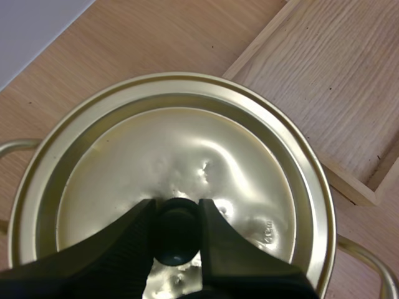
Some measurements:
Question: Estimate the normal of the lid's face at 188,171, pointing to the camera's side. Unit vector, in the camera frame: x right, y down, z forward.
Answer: [0.01, -0.08, -1.00]

